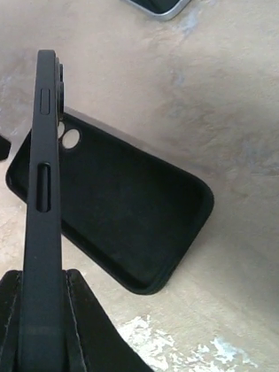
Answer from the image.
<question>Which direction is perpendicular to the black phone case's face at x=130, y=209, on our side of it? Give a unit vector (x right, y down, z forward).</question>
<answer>x=-0.37, y=-0.26, z=-0.89</answer>
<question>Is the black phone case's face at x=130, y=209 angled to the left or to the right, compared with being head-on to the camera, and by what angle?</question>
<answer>left by 23°</answer>
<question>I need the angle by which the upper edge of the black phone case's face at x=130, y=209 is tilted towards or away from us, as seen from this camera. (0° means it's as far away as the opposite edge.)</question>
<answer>away by 13°</answer>
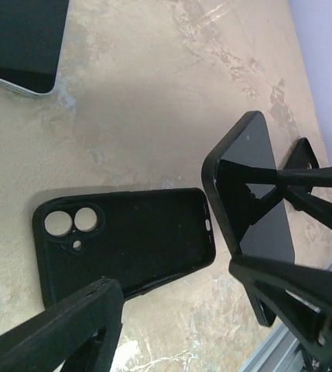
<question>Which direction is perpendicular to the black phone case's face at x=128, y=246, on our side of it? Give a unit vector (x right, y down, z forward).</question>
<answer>x=0.65, y=-0.21, z=-0.73</answer>
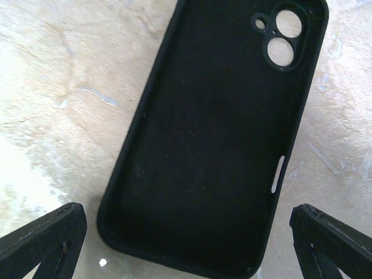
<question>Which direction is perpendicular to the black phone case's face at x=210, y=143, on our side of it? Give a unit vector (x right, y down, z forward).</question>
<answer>x=0.17, y=-0.07, z=-0.98</answer>
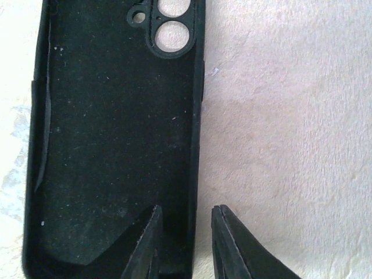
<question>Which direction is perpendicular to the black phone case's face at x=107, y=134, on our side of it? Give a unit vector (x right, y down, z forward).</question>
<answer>x=-0.11, y=-0.07, z=-0.99</answer>
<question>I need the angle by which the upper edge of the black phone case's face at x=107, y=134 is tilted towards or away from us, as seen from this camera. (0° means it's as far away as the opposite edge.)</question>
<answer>away by 6°</answer>
